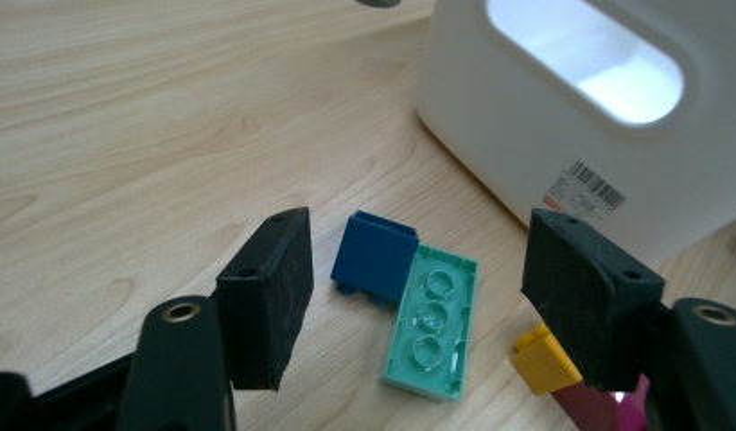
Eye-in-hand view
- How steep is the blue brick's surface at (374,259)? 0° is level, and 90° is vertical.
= 43 deg.
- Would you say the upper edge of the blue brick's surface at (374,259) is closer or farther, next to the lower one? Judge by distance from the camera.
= Closer.
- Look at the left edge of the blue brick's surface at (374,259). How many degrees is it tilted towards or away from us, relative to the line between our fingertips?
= Away by 2 deg.
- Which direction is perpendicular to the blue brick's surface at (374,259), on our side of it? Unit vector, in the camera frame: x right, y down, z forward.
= (-0.07, 0.13, -0.99)
